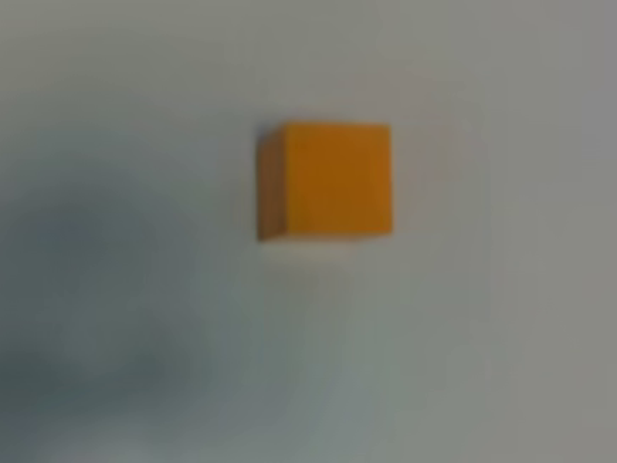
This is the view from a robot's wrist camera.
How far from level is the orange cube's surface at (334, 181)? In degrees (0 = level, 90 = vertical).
2°
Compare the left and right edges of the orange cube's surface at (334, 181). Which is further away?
right
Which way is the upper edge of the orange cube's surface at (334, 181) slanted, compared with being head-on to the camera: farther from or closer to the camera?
farther
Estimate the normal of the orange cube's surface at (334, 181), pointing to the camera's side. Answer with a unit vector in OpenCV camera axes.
[0.30, -0.19, -0.94]
